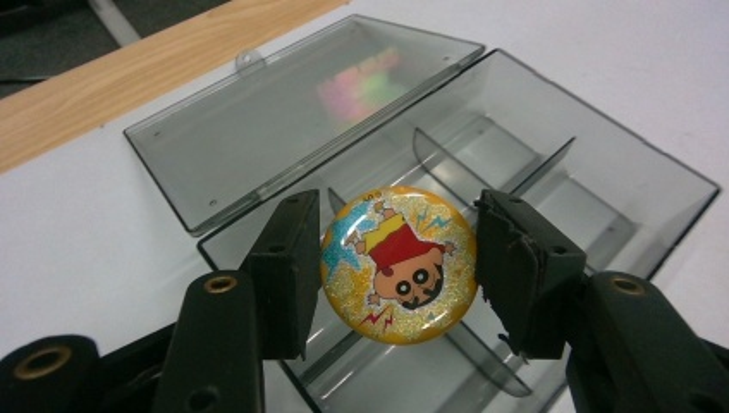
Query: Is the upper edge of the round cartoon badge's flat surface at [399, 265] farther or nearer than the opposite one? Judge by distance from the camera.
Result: farther
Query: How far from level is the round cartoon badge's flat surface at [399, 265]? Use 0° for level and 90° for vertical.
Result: 7 deg
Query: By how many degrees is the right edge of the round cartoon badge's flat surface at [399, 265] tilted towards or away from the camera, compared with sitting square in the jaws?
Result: 2 deg towards
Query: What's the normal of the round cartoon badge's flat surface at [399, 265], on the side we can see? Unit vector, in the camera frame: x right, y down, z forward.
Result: [-0.03, -0.41, -0.91]
